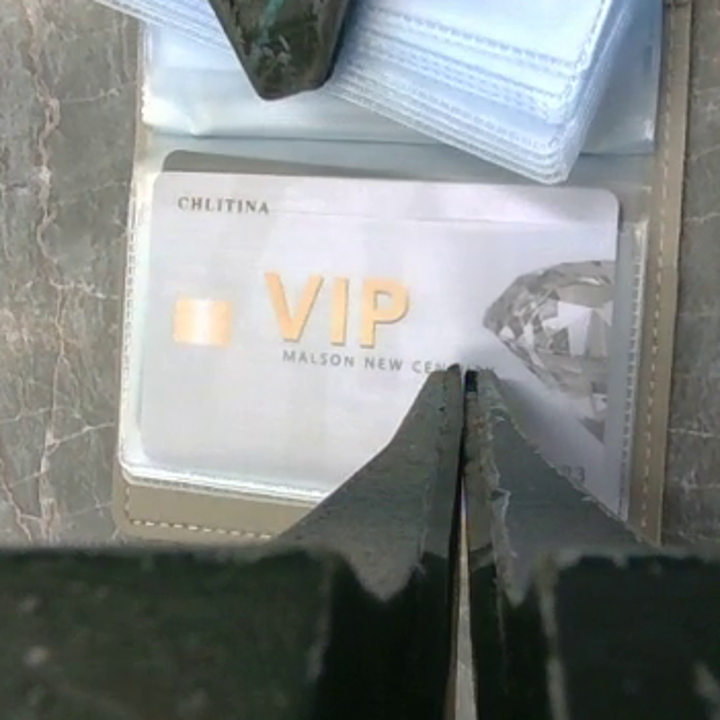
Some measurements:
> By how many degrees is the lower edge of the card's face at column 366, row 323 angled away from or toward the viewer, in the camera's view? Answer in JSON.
{"direction": "away", "degrees": 4}
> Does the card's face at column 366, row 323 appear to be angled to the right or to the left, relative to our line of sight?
left
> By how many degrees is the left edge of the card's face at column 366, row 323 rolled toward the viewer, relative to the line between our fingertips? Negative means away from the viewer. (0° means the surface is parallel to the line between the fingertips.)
-12
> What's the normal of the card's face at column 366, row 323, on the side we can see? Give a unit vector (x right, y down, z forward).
(-0.33, 0.11, -0.94)
